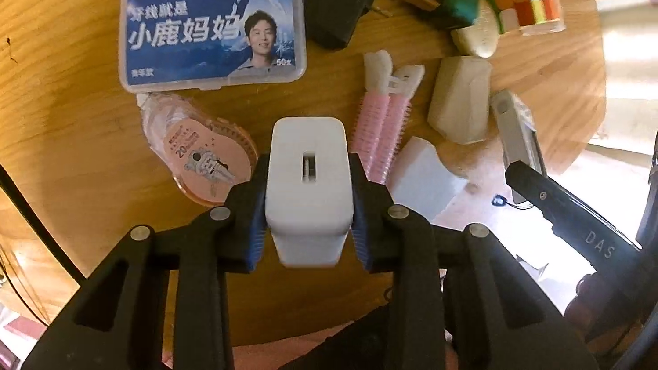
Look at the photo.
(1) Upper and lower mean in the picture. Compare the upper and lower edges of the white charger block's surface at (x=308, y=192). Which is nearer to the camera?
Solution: the lower edge
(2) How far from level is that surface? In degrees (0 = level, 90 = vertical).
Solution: 60°
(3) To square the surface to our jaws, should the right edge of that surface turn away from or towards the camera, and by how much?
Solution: turn it away from the camera by 3°
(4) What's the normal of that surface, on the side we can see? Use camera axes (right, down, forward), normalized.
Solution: [0.01, -0.59, -0.81]
